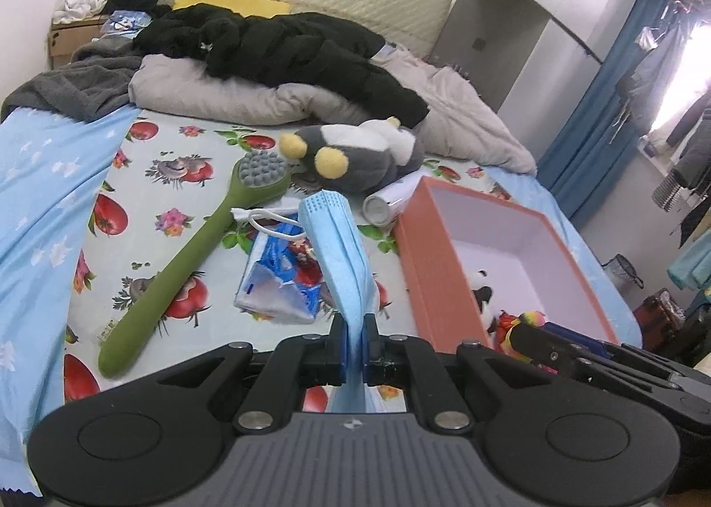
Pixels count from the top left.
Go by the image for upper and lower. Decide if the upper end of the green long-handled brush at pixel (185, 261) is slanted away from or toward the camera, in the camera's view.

Away from the camera.

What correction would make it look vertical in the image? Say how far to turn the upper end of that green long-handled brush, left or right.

Turn it 38 degrees left.

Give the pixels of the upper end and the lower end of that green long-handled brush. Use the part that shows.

(279, 154) and (105, 376)

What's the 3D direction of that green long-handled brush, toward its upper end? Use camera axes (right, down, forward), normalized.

(0.23, -0.65, 0.72)

